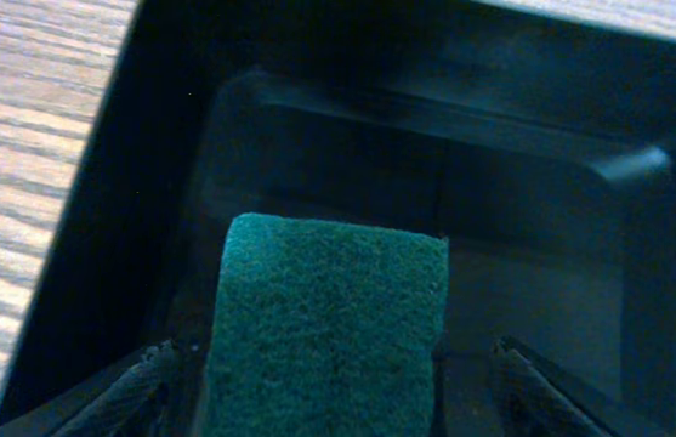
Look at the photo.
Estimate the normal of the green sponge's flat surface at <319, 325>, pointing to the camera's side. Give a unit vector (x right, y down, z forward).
[0.05, -0.24, -0.97]
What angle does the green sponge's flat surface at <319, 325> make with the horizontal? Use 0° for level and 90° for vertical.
0°
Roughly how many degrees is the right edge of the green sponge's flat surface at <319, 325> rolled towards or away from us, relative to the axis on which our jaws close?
away from us by 3°
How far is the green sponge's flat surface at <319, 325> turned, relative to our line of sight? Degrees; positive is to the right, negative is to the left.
0
